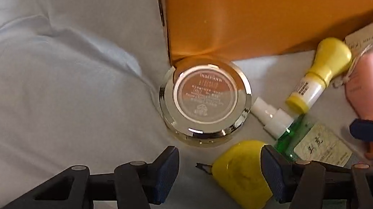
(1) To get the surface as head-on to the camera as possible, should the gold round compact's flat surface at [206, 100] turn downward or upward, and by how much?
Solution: turn it downward by 21 degrees
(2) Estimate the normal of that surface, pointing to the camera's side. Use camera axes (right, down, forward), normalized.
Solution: (0.00, -0.34, -0.94)
